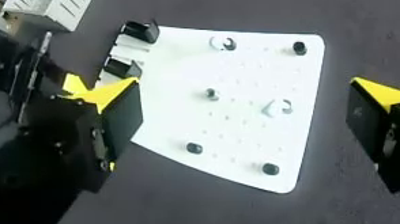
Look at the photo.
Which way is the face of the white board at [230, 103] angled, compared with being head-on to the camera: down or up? up
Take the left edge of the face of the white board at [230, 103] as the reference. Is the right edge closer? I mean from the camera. yes
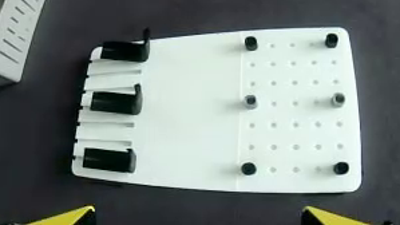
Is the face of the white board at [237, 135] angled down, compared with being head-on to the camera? no
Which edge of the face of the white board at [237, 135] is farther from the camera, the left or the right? the left edge
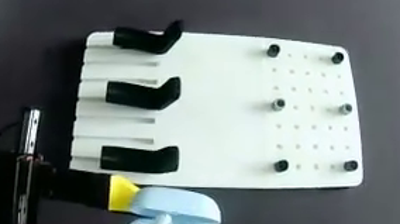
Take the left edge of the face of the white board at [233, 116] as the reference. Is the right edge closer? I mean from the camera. no
